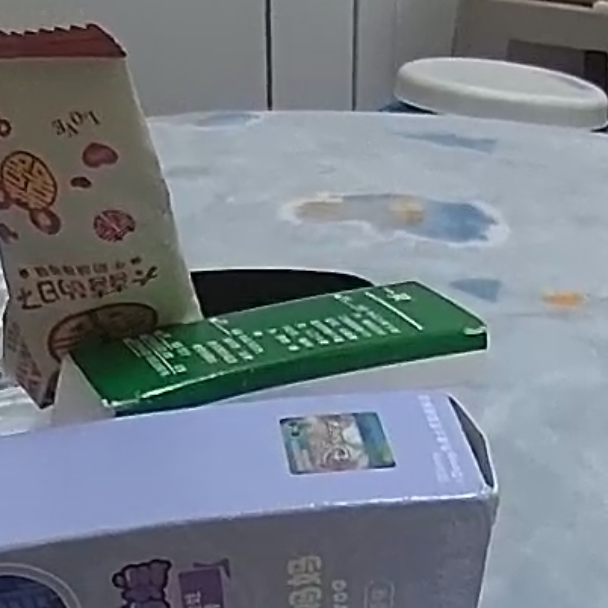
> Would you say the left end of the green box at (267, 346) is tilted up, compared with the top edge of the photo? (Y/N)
N
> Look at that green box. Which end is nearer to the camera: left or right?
Left.
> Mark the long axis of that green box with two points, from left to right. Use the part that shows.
(53, 400) and (484, 309)
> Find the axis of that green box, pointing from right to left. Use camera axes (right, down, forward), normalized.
(-0.90, 0.16, -0.41)
